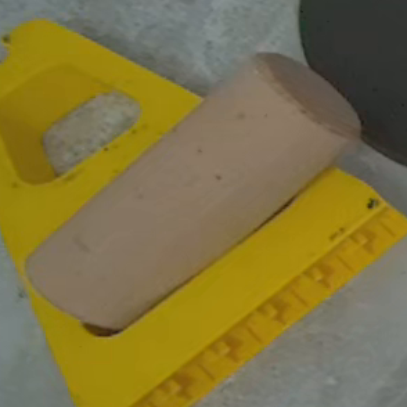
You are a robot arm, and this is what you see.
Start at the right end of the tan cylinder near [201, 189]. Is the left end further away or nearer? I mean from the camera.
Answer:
Further away
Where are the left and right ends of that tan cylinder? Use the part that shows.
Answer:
[65, 313] and [323, 78]
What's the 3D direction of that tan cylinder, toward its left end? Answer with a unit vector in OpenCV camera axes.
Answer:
(-0.58, 0.69, 0.43)
